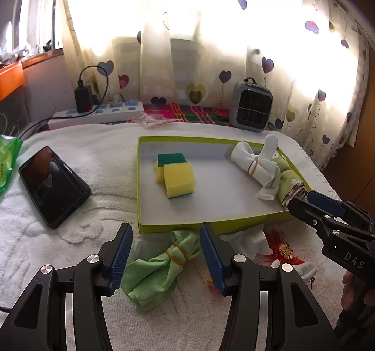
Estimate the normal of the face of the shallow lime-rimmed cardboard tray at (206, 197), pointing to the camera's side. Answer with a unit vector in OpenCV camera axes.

(0.18, -0.71, -0.68)

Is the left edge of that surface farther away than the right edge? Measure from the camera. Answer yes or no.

no

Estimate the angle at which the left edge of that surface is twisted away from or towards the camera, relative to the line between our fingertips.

towards the camera by 4°

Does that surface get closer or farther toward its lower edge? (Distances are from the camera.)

closer

